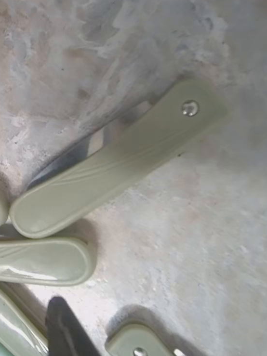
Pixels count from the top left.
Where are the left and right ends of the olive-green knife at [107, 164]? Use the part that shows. [14, 226] and [216, 92]
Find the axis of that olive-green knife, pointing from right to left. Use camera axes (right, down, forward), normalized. x=-0.83, y=0.54, z=0.11
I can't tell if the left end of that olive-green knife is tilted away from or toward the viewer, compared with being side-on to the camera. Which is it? Away
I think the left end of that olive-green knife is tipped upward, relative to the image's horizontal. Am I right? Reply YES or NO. NO
